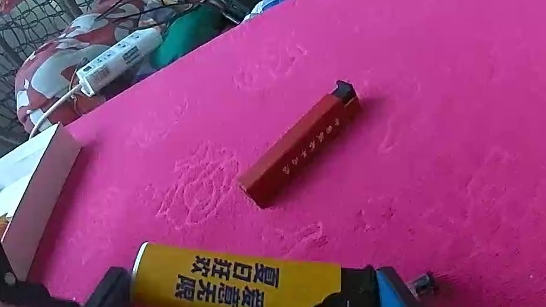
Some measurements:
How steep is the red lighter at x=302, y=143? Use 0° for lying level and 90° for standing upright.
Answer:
1°
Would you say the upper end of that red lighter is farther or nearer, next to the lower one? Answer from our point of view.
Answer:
farther
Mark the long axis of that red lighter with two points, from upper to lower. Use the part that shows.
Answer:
x=356, y=89 and x=248, y=198
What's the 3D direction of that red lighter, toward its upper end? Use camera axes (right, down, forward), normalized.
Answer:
x=0.70, y=-0.70, z=0.14
